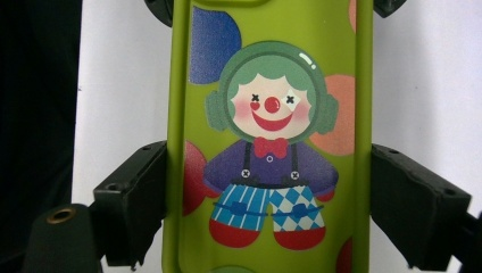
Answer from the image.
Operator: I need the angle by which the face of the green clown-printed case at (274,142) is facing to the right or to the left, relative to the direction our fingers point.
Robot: to the left by 1 deg
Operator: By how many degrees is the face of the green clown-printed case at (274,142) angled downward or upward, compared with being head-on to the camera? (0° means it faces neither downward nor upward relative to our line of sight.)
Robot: upward by 1 deg
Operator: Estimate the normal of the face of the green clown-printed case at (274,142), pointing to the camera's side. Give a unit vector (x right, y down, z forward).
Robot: [-0.02, -0.04, -1.00]
